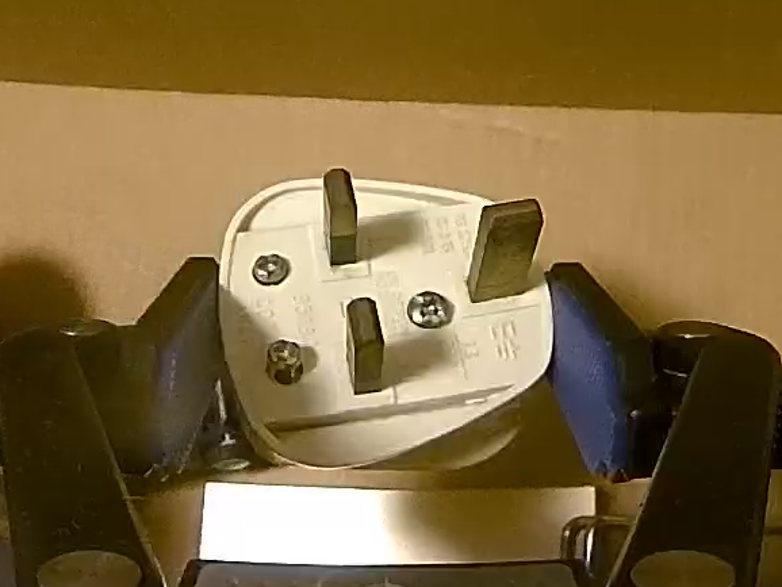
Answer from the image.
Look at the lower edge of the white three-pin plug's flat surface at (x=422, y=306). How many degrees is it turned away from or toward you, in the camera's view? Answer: 25° toward me
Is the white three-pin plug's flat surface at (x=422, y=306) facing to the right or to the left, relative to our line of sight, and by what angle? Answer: 0°
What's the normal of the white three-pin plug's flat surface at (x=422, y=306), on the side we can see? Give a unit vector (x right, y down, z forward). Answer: [-0.03, -0.44, -0.90]
